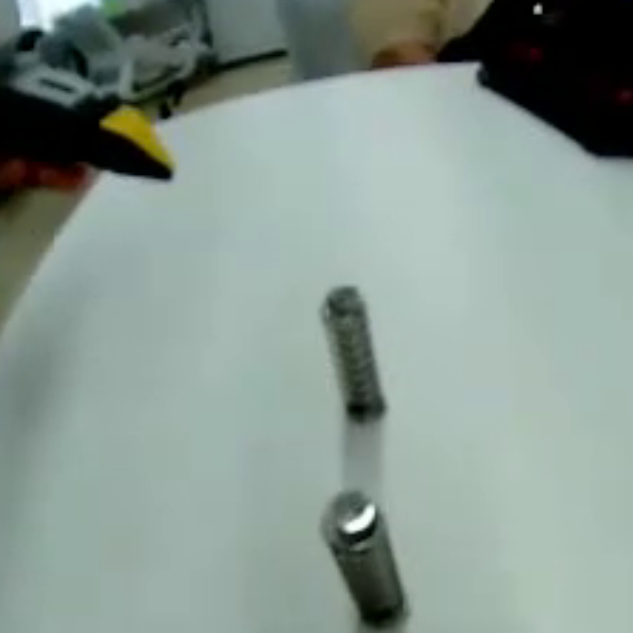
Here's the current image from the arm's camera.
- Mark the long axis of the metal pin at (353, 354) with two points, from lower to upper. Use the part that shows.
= (367, 420) and (339, 288)
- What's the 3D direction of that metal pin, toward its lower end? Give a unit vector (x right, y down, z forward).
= x=0.21, y=0.76, z=0.61
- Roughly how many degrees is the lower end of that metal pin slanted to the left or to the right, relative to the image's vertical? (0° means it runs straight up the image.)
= 12 degrees to the right.
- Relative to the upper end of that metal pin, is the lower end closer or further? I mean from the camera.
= Further.
